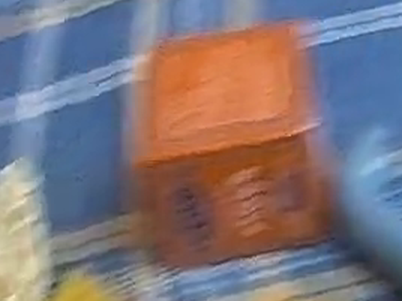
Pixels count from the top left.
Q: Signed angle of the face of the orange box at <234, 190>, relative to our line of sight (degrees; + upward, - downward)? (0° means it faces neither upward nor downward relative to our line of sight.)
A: -47
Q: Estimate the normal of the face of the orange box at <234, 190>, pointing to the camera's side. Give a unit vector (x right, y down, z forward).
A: x=-0.02, y=0.70, z=-0.72
